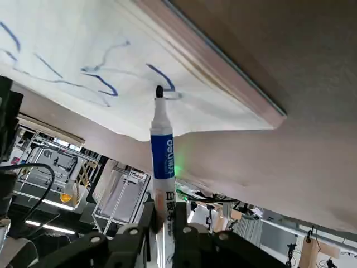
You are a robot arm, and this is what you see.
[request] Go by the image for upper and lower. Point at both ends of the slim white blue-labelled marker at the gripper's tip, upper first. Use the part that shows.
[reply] (159, 85) and (168, 267)
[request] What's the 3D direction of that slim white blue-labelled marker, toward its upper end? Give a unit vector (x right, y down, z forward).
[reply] (-0.04, -0.99, -0.16)
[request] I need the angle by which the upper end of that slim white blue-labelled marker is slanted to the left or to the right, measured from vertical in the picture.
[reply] 3° left
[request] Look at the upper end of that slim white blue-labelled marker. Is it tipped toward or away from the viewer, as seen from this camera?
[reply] Toward
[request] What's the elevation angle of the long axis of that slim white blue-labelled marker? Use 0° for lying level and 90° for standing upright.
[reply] 56°
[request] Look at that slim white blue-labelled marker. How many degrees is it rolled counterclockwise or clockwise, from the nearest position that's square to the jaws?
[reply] 2° CCW
